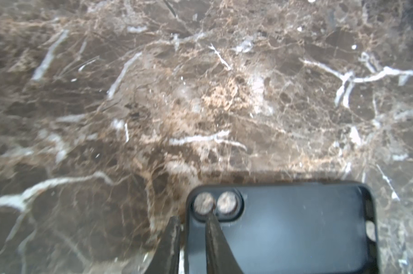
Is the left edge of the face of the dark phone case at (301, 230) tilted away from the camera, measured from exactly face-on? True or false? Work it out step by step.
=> Normal (right, down, forward): [0.18, -0.08, -0.98]
Result: false
